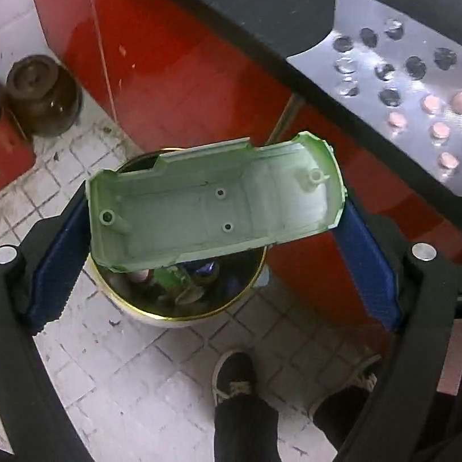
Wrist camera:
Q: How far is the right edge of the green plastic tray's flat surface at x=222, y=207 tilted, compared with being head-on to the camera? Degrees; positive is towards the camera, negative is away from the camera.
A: -2
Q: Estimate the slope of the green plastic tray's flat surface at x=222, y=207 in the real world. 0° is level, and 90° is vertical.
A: 7°
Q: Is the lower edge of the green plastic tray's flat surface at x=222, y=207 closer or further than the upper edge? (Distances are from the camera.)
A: Closer
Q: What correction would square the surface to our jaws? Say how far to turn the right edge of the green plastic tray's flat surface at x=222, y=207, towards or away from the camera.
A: Turn it away from the camera by 1°
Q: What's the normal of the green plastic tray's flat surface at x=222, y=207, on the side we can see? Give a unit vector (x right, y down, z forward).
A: (0.05, -0.13, -0.99)
